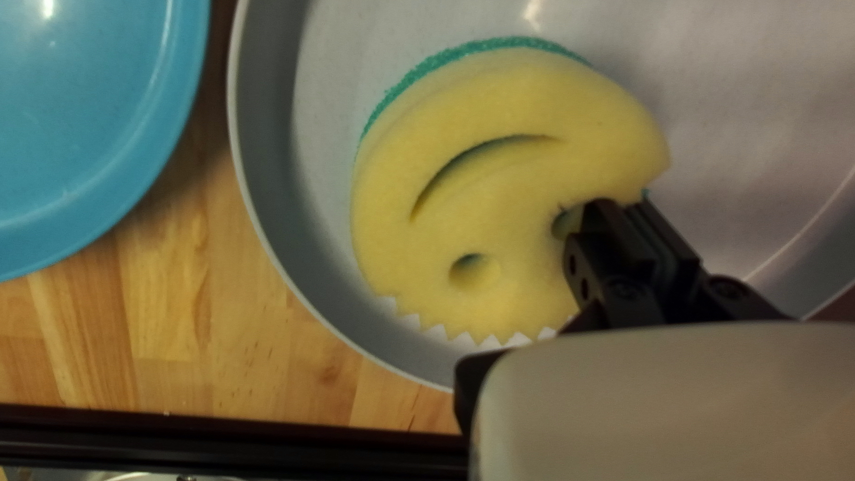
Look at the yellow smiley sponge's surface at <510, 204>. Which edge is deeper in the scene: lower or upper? Lower.
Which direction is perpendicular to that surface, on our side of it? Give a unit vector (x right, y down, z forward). (0.04, 0.54, -0.84)
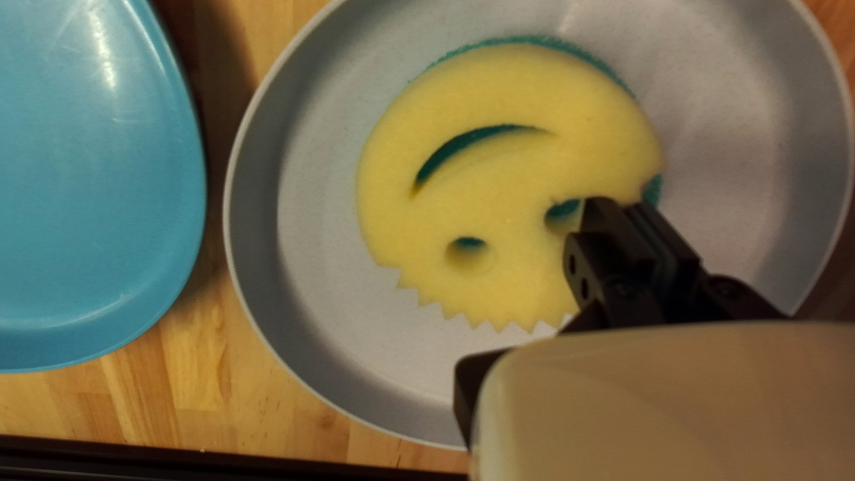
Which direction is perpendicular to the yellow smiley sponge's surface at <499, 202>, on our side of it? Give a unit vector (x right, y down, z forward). (-0.07, 0.49, -0.87)
